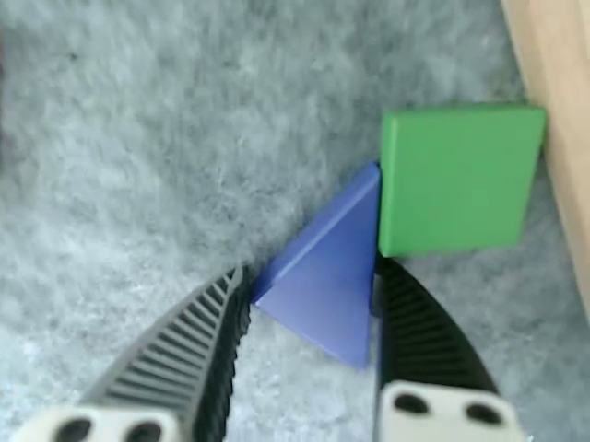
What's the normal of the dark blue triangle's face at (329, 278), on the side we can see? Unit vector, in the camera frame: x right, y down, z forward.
[0.11, 0.44, -0.89]
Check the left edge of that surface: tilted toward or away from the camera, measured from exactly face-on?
toward the camera
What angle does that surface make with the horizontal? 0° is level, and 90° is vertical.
5°
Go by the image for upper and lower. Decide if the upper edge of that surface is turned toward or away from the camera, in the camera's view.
toward the camera
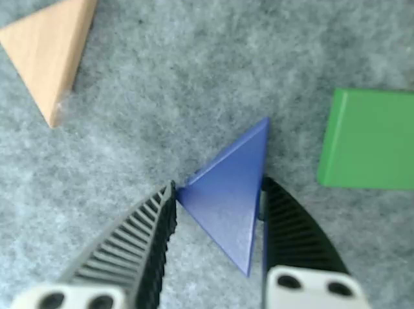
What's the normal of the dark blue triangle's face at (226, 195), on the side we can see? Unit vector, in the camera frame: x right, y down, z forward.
[-0.16, 0.24, -0.96]
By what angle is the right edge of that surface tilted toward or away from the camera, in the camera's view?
toward the camera by 6°
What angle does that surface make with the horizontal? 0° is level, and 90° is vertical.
10°
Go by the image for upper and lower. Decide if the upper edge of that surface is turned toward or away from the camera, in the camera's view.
toward the camera
